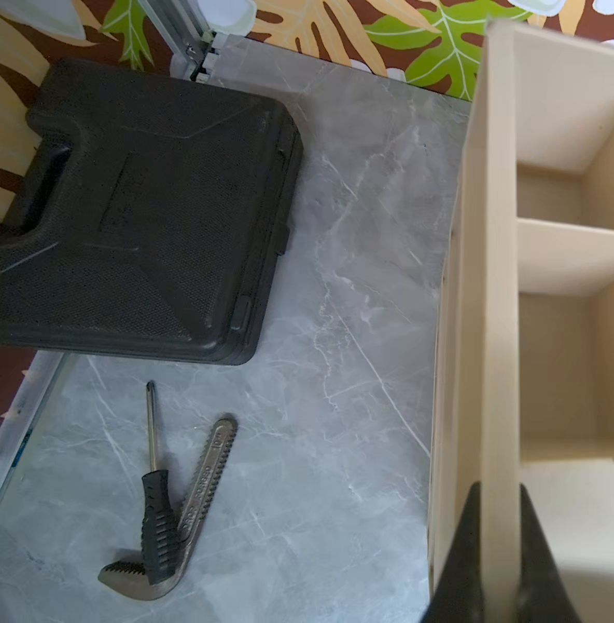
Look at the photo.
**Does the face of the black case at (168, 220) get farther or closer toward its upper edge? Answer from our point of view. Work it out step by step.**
Normal (right, down, forward): (-0.27, -0.27, -0.92)
Result: farther

